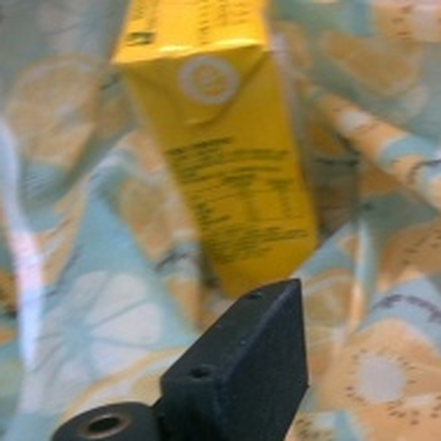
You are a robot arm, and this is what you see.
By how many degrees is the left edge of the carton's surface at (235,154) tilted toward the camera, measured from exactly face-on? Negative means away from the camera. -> -7
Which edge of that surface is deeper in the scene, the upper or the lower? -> the lower edge
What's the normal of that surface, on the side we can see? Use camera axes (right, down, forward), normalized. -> (-0.11, 0.63, -0.77)
